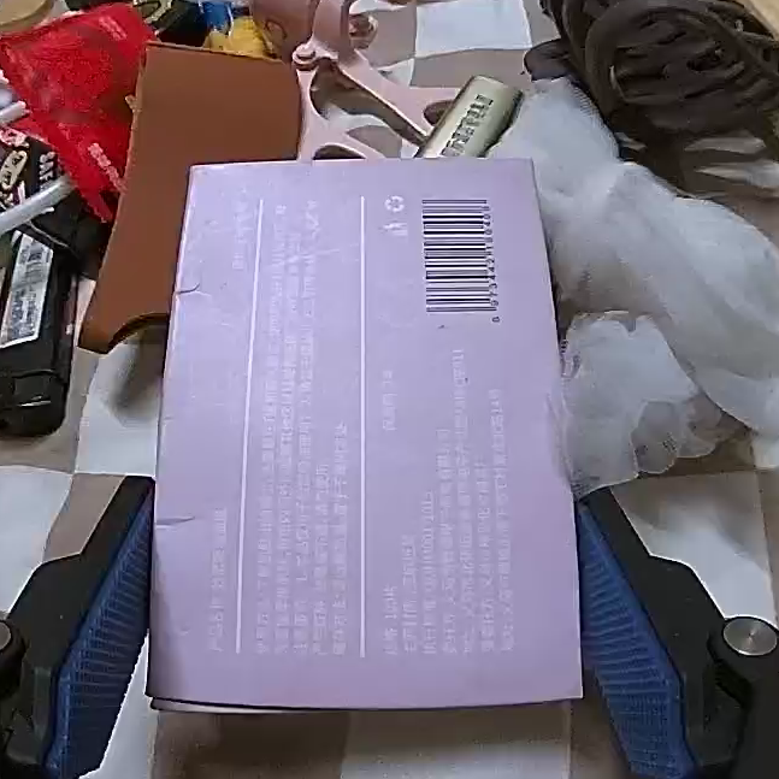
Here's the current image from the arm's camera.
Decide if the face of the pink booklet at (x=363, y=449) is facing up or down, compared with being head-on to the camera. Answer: Up.
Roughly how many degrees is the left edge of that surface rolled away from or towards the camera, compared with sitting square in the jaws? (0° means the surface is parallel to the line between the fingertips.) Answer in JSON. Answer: {"direction": "away", "degrees": 3}
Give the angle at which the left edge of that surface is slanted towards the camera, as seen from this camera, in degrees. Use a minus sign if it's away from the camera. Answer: -3
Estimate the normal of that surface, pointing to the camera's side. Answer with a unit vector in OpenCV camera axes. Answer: x=-0.02, y=-0.33, z=-0.94
